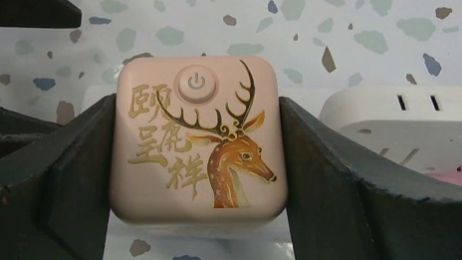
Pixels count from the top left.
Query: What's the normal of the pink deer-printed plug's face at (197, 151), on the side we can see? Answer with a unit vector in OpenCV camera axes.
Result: (0.06, -0.29, -0.95)
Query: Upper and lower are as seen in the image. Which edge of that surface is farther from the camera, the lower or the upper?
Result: Upper
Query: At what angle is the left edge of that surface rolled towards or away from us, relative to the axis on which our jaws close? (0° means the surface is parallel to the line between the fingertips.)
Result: 1° away
